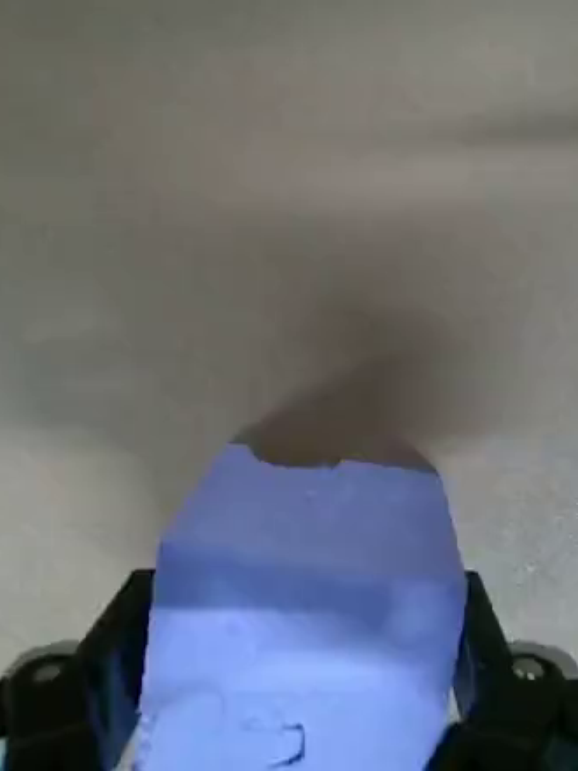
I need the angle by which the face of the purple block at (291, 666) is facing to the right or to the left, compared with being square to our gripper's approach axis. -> to the left by 1°
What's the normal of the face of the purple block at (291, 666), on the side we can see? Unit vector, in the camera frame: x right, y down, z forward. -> (-0.10, 0.07, -0.99)
